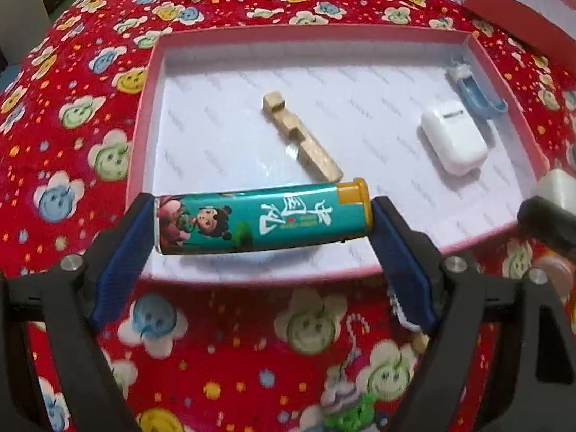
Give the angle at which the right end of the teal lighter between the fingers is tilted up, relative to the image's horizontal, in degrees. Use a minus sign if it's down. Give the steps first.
Ends: right 372,206; left 152,227
Result: 6
